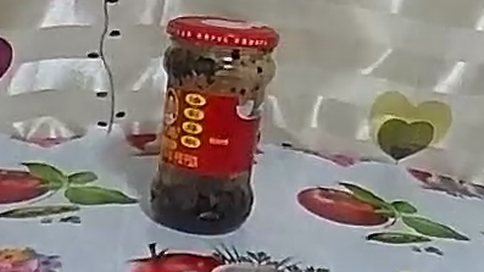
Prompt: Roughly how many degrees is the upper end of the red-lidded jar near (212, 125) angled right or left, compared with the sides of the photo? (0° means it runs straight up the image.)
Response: right by 7 deg

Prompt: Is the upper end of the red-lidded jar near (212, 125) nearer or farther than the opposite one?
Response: nearer

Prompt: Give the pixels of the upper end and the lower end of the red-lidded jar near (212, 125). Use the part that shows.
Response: (225, 18) and (198, 233)

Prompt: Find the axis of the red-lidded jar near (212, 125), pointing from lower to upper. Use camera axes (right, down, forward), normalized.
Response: (0.14, -0.95, -0.28)

